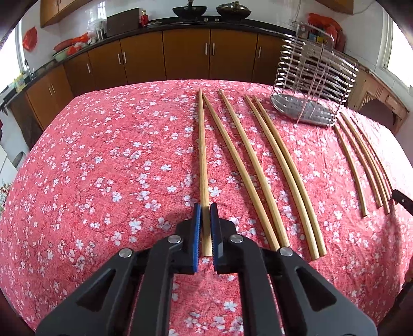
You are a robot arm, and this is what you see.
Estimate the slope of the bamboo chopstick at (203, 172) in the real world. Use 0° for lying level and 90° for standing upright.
0 degrees
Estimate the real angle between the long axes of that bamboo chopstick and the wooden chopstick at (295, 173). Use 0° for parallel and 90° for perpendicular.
2 degrees
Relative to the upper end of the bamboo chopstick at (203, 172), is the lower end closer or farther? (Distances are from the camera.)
closer
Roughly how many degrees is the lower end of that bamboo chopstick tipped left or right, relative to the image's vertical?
right by 3 degrees
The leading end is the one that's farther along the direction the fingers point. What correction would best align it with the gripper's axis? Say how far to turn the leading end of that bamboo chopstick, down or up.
turn it down by 37 degrees
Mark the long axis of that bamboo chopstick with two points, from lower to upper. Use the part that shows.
(207, 256) and (200, 88)
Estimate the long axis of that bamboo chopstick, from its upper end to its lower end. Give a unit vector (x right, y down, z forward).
x=0.05, y=0.79, z=-0.61
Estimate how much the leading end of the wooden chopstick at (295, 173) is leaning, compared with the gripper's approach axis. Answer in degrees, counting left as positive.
5
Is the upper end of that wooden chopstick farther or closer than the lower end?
farther
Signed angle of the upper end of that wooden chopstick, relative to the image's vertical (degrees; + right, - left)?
-24
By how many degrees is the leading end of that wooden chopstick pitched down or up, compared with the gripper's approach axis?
up by 37 degrees
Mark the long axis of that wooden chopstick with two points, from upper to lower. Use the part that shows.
(252, 96) and (322, 256)
